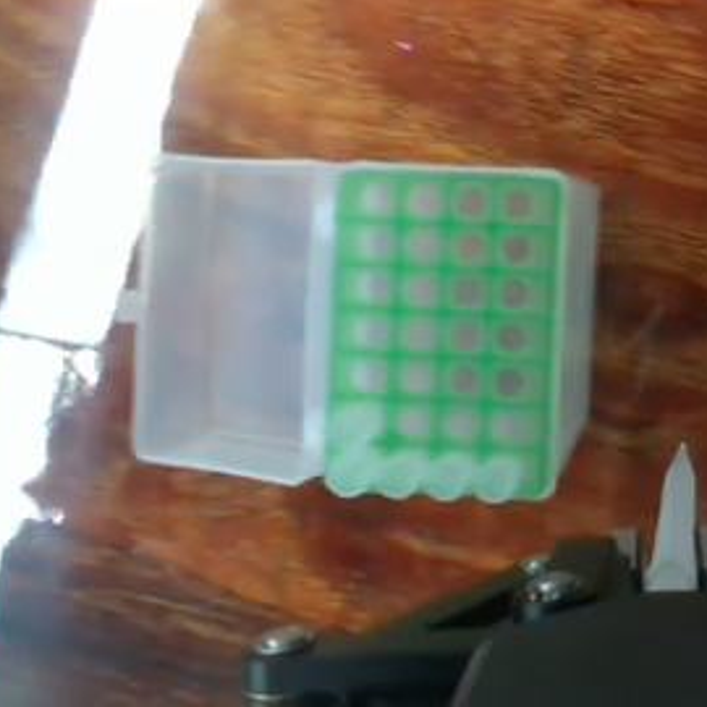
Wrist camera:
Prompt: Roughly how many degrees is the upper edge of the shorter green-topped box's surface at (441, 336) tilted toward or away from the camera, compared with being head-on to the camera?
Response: 6° toward.

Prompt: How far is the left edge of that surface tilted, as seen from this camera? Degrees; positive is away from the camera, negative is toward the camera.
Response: 13

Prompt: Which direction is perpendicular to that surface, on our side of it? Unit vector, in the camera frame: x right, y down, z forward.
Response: x=-0.29, y=0.11, z=-0.95

